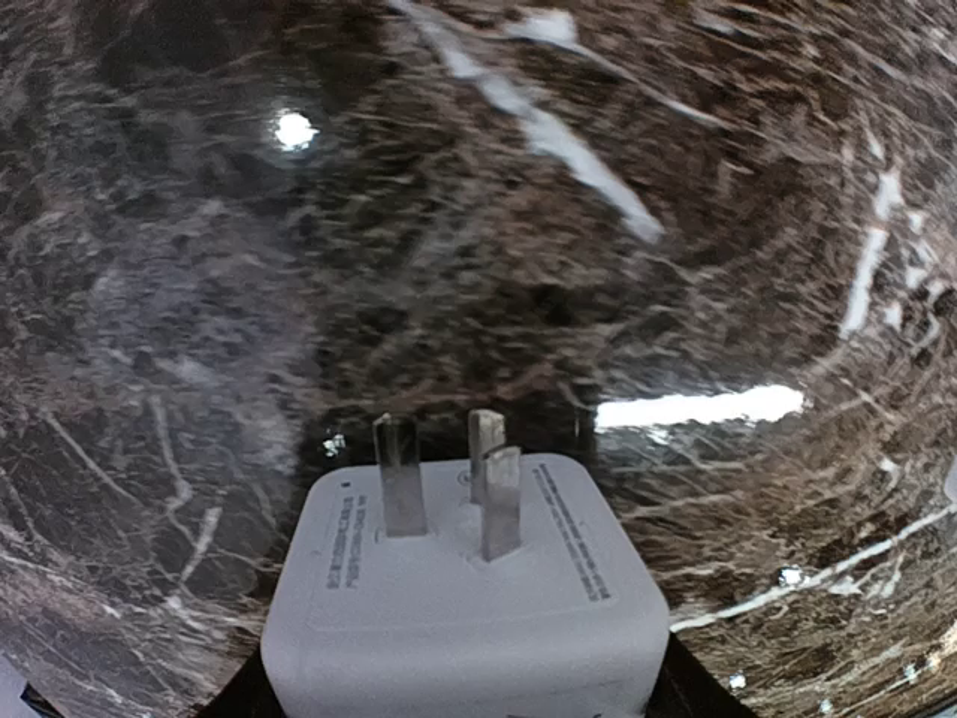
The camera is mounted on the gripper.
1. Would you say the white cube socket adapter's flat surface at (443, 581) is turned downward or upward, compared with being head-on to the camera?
Up
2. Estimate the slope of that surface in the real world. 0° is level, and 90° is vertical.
84°
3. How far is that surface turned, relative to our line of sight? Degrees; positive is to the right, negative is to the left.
-4
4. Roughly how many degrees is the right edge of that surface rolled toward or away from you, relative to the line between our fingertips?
0°
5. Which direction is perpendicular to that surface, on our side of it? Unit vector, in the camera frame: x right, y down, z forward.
[-0.02, -0.94, -0.33]
